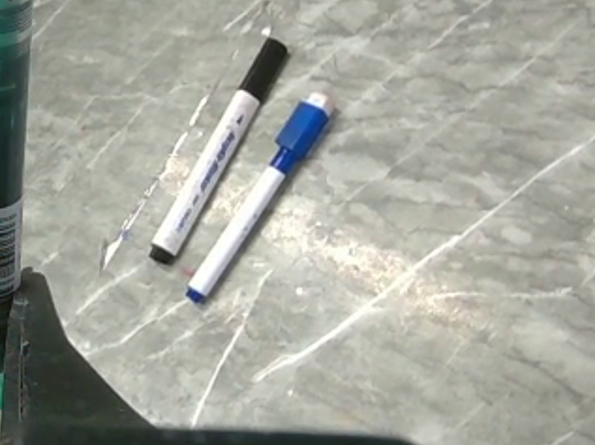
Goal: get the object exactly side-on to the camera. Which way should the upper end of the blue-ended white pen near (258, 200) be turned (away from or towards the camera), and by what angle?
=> turn it towards the camera by 5°
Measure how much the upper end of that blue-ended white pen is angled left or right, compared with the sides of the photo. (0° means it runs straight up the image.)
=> right by 33°
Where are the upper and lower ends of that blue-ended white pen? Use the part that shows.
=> (327, 95) and (192, 300)
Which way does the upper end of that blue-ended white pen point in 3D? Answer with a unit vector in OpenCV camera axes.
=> x=0.53, y=-0.84, z=0.09
